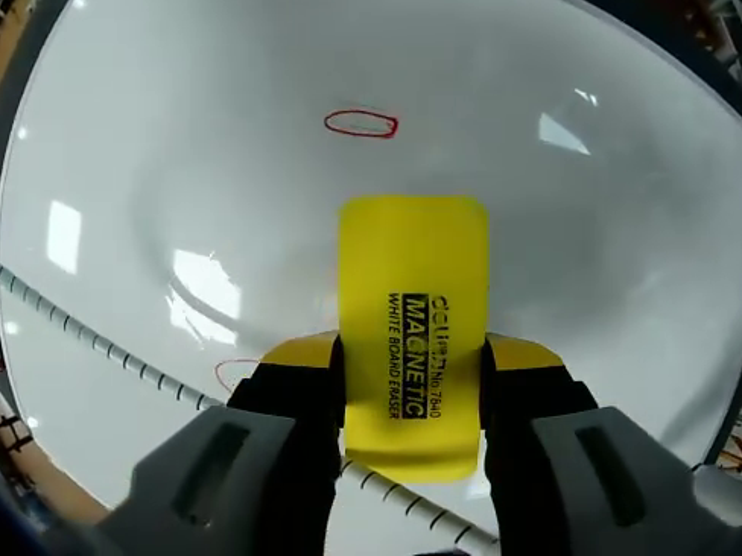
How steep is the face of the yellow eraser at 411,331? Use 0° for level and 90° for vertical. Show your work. Normal (right, down, forward): x=-0.11, y=0.01, z=-0.99
Up: x=0.01, y=0.12, z=-0.99
Result: 9 deg.
